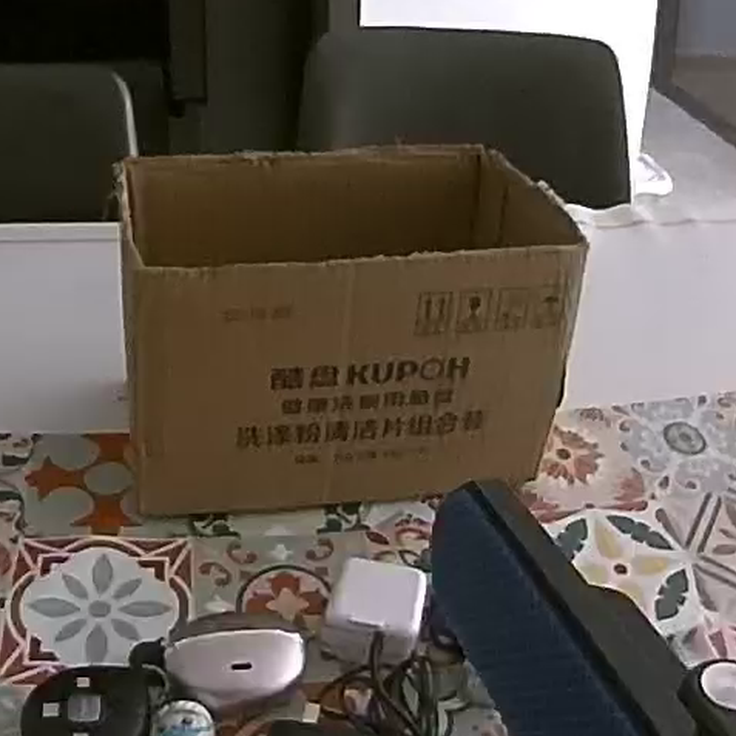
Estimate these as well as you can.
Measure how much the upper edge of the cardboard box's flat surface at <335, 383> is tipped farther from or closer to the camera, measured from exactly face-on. Closer by 36°.
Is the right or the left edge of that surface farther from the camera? Right.
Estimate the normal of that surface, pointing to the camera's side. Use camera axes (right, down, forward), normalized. x=0.24, y=0.56, z=-0.79
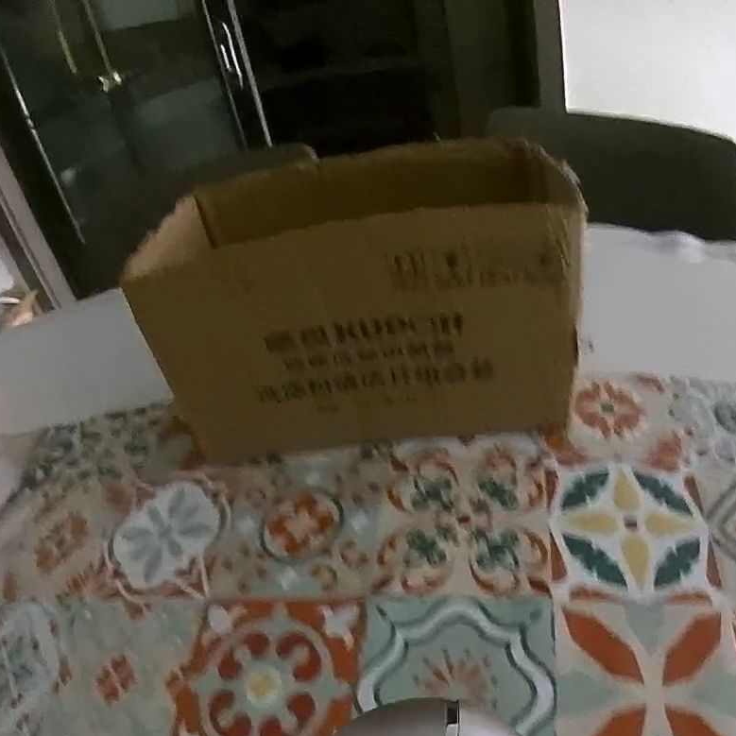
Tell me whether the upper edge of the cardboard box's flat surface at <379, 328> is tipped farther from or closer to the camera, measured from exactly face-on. Closer.
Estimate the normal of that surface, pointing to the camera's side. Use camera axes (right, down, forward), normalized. x=-0.06, y=0.61, z=-0.79
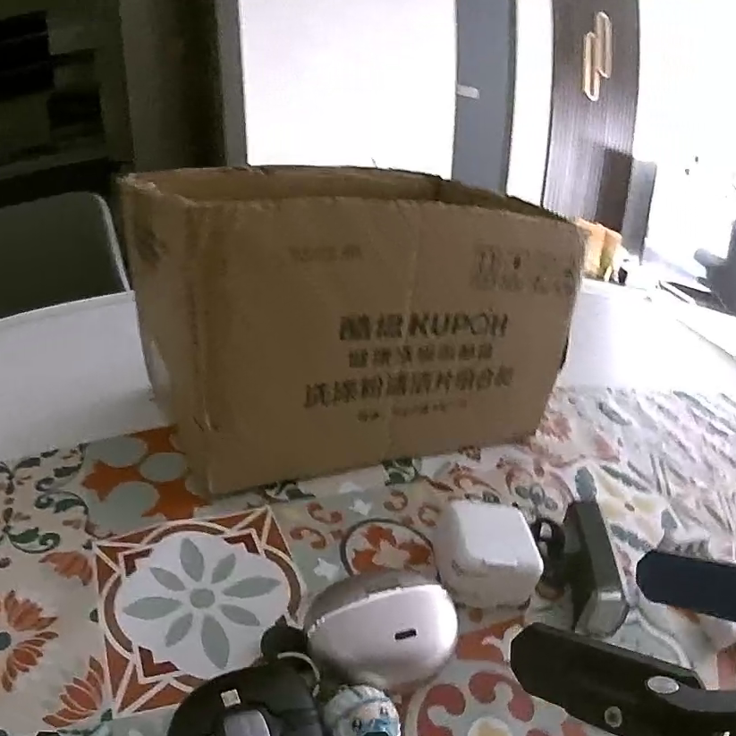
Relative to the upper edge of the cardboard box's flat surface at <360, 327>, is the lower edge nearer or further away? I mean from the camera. Further away.
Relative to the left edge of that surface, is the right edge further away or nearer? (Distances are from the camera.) Further away.
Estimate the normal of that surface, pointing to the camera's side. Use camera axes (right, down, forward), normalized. x=0.47, y=0.45, z=-0.76
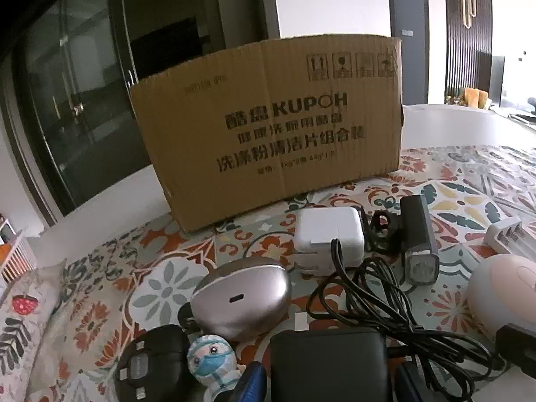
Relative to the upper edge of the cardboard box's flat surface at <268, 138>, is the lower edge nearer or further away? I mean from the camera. Further away.
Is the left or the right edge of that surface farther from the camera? Right.
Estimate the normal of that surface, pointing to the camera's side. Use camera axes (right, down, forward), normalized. x=0.23, y=0.44, z=-0.87
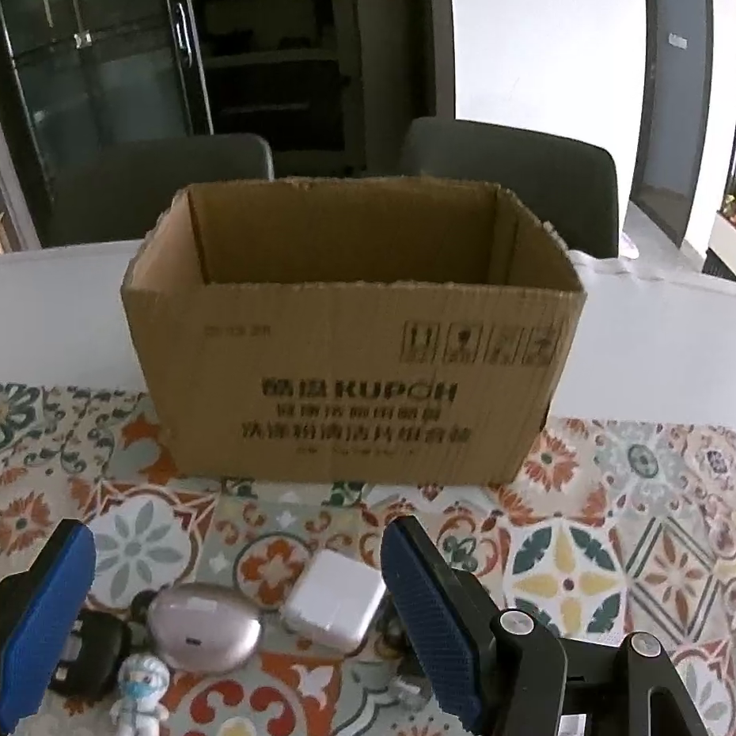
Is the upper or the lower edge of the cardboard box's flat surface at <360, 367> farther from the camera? Lower.
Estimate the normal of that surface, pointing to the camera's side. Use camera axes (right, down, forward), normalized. x=0.02, y=0.66, z=-0.75
